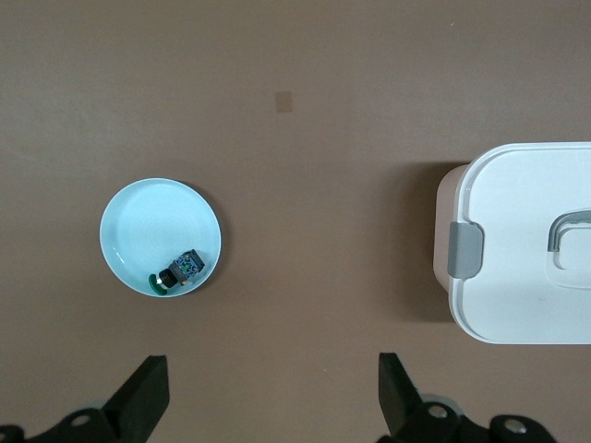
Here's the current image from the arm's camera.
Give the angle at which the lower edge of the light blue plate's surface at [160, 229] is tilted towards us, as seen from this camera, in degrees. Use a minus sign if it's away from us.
-11
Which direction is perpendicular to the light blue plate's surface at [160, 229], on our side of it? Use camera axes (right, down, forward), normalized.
x=-0.01, y=0.16, z=-0.99
